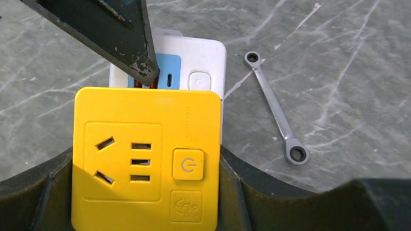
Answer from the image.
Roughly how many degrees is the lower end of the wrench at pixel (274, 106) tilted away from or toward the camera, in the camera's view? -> 16 deg toward
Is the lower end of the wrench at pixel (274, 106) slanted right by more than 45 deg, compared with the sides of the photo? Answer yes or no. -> No
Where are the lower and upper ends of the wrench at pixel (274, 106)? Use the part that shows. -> (301, 164) and (249, 52)
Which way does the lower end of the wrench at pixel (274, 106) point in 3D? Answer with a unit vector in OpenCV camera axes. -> [0.31, 0.89, -0.32]
